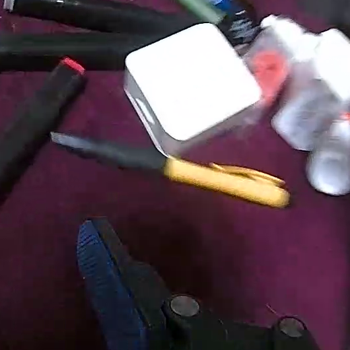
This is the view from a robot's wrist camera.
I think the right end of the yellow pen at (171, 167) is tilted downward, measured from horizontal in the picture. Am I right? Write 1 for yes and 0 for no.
1
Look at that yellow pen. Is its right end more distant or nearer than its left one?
More distant
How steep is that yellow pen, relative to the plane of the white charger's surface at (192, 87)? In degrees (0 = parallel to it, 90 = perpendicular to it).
9°
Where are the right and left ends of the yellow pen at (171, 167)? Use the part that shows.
(290, 196) and (50, 139)
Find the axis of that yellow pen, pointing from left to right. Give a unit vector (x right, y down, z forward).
[0.91, 0.21, 0.35]
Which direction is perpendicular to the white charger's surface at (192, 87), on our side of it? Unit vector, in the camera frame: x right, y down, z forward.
[0.24, -0.21, -0.95]
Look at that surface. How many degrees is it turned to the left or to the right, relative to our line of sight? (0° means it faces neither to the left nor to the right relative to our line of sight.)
To the right by 17°
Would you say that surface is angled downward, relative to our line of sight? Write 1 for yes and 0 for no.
0
